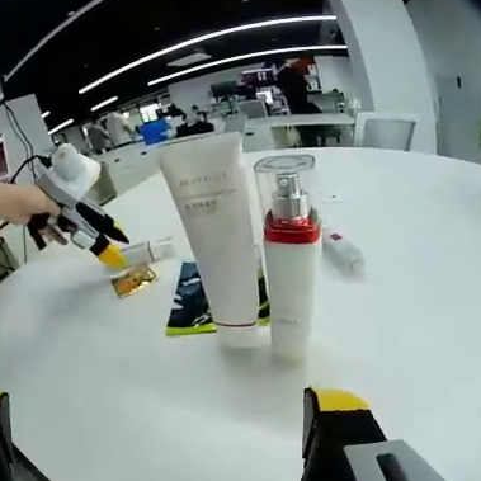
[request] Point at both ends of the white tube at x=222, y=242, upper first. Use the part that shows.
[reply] x=195, y=138 and x=242, y=347
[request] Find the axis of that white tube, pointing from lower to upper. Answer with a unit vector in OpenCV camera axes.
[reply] (-0.17, -0.89, -0.42)
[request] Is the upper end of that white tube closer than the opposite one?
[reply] Yes.
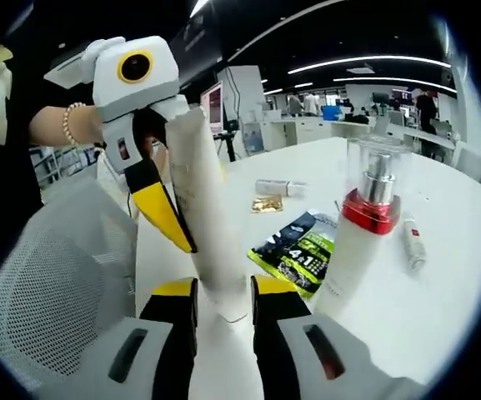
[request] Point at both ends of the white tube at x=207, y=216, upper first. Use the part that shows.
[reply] x=183, y=110 and x=236, y=320
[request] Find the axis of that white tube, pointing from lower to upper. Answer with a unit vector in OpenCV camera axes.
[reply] (-0.15, -0.91, -0.38)
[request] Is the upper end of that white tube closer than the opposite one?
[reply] Yes.
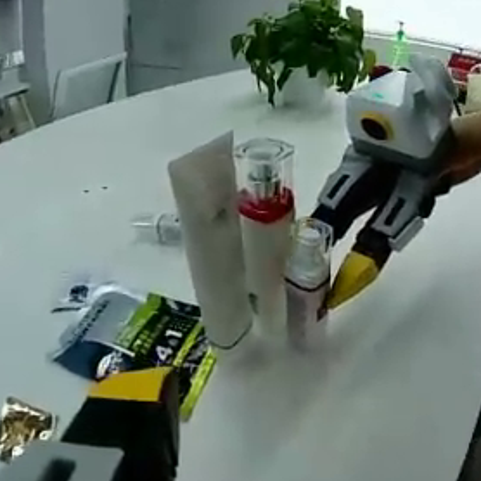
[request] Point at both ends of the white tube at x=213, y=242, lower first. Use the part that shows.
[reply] x=232, y=348 and x=200, y=136
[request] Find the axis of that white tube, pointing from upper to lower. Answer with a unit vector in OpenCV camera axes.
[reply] (0.08, 0.83, 0.55)
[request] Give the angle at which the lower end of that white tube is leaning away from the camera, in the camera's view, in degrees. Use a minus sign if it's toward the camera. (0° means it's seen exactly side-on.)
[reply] 37
